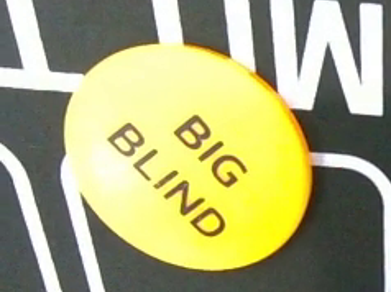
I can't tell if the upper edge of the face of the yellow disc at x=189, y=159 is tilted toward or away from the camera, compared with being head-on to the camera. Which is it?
toward

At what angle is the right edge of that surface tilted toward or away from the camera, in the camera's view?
24 degrees toward

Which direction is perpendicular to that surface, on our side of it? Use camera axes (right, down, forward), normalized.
(-0.38, 0.29, -0.88)

